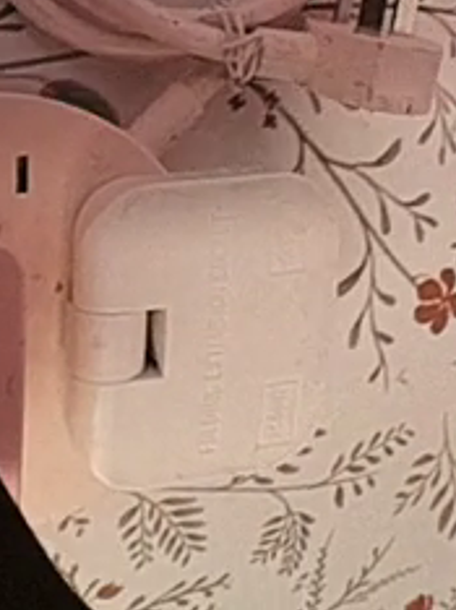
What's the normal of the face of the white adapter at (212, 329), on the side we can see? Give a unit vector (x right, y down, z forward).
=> x=0.32, y=0.26, z=-0.91
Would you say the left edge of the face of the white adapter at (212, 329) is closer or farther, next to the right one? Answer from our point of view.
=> closer
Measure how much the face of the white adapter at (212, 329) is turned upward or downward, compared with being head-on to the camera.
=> down by 18°
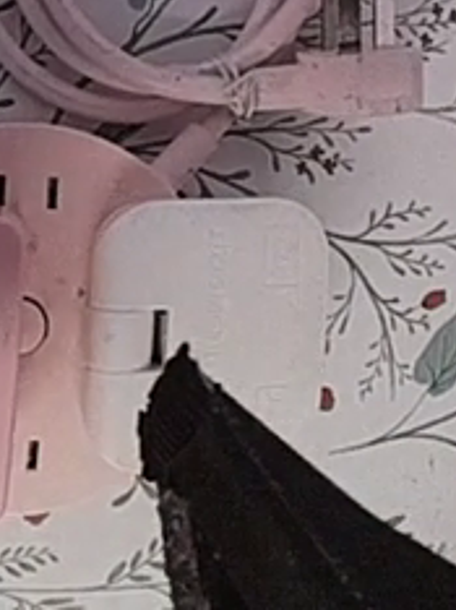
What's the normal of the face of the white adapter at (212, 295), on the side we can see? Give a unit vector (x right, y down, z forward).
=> x=0.24, y=0.17, z=-0.96
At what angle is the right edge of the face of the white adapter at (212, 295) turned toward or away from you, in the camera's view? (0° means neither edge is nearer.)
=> away by 13°
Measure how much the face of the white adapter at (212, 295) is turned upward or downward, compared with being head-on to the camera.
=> down by 9°
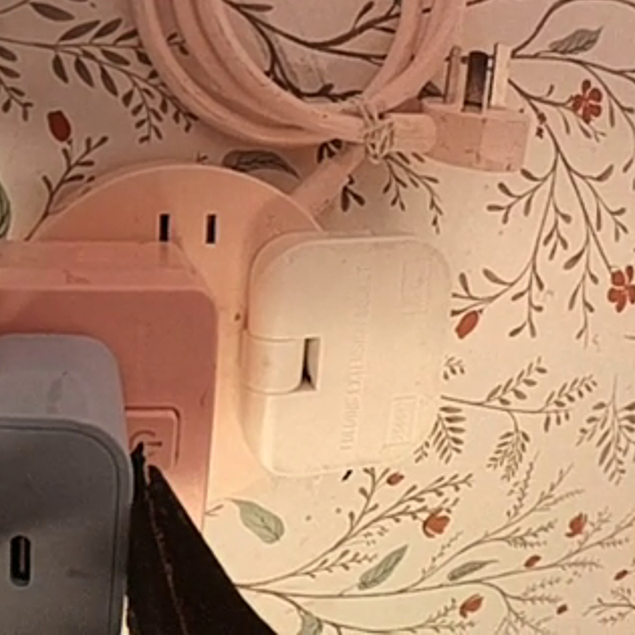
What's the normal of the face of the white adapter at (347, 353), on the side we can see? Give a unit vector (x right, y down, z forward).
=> x=0.31, y=0.25, z=-0.92
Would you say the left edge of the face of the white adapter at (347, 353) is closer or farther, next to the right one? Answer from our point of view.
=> closer
